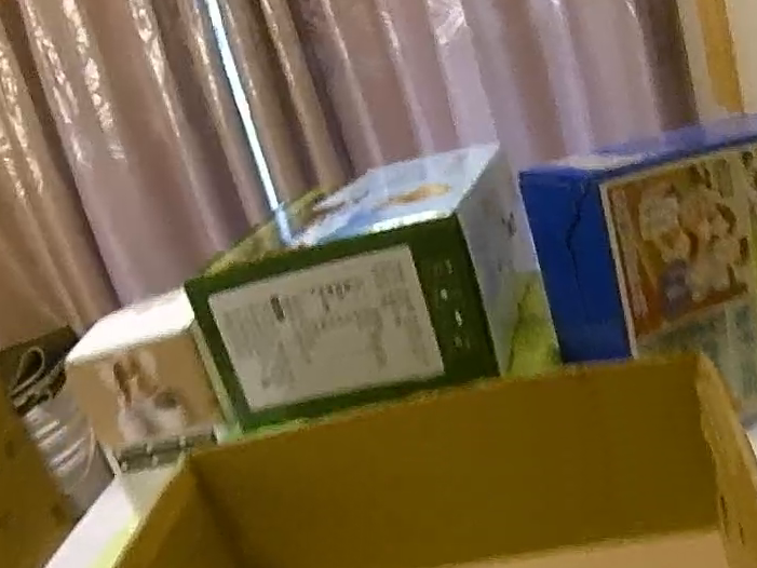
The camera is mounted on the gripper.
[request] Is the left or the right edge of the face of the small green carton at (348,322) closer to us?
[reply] the right edge
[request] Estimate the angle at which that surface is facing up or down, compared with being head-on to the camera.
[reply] 22° down
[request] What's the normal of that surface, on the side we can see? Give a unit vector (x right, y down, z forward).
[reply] [-0.25, 0.31, -0.92]
